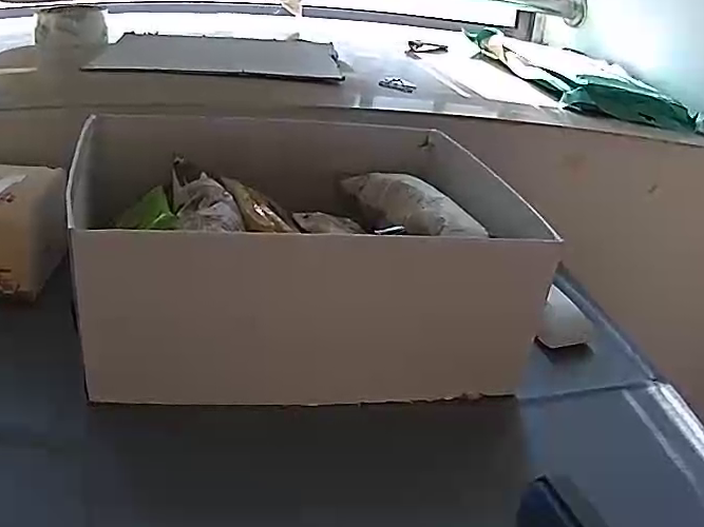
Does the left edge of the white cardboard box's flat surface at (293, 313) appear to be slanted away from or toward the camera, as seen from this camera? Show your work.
Normal (right, down, forward): x=0.20, y=0.50, z=-0.84
Result: Toward the camera.

